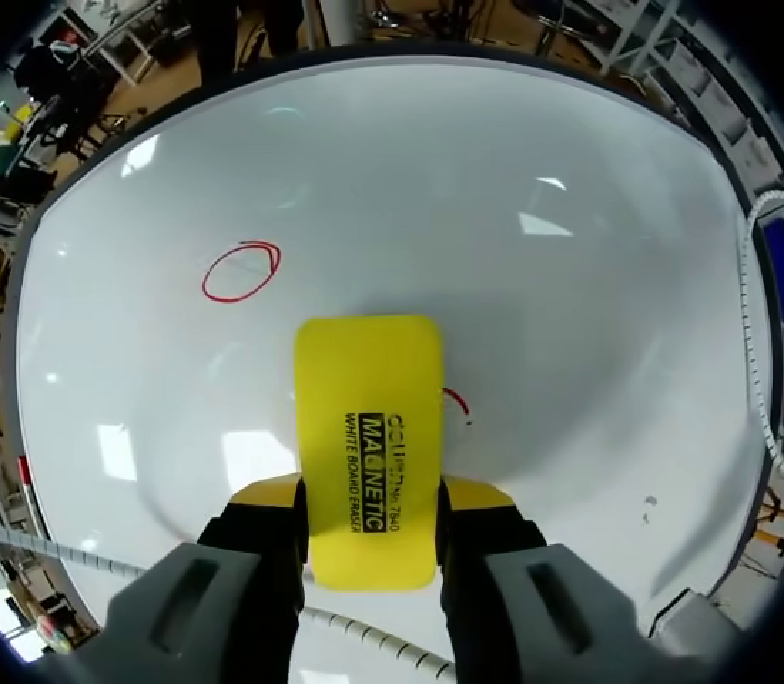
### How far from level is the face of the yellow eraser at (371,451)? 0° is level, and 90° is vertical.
5 deg.

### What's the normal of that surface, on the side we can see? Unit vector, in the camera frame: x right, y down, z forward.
x=0.07, y=-0.06, z=-1.00

